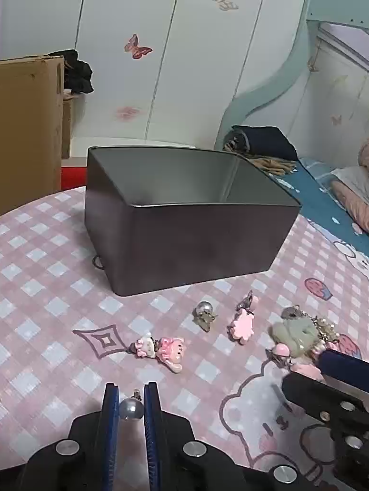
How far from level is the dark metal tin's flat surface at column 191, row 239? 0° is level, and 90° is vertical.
90°
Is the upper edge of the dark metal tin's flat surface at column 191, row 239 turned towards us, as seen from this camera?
yes
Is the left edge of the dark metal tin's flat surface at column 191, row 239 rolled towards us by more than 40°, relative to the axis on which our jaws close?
no
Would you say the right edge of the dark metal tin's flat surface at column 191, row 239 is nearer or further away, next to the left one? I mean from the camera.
further away
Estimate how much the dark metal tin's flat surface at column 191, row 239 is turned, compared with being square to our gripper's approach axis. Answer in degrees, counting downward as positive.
39
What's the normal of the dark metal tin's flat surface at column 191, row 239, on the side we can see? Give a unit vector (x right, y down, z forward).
[0.45, 0.62, -0.65]
